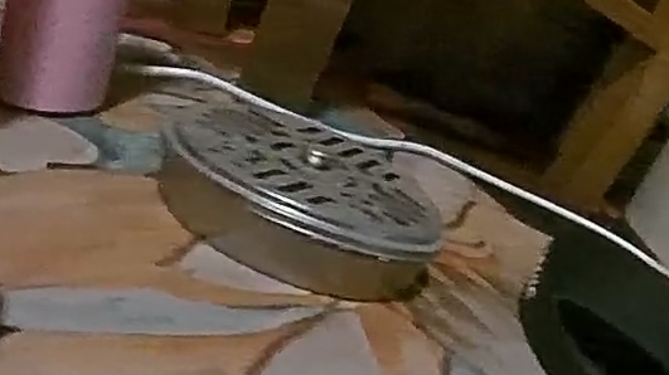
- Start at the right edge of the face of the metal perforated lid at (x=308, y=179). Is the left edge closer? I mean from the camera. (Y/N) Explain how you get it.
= Normal (right, down, forward): x=0.40, y=-0.84, z=-0.36
Result: Y
